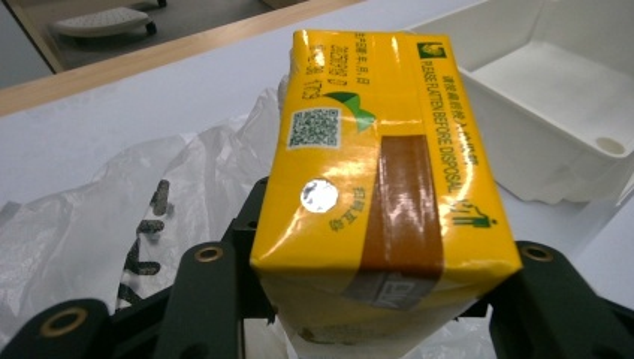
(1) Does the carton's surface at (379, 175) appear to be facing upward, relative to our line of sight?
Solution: yes
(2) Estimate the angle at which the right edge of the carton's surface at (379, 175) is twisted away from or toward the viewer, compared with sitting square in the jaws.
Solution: 0°
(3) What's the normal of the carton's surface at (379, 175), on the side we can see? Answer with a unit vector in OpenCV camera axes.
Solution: (-0.01, -0.53, -0.85)
